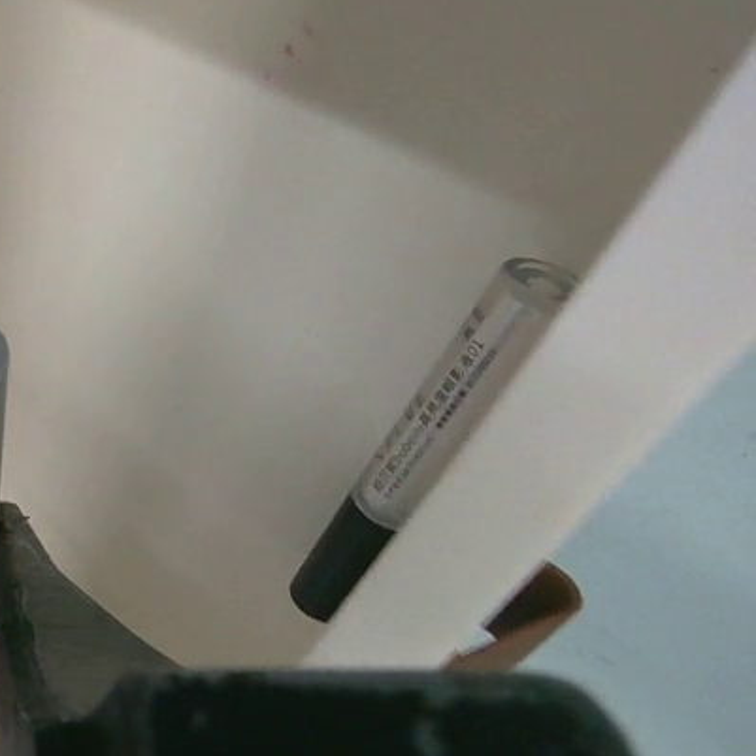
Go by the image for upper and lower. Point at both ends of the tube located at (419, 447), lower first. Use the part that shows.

(303, 612) and (549, 263)

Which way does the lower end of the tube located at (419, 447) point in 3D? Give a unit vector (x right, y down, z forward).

[-0.43, 0.79, 0.43]

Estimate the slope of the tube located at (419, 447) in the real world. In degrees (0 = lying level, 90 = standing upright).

6 deg

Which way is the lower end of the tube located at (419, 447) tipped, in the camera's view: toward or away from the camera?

Away

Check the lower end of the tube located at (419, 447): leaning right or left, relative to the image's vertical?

Left

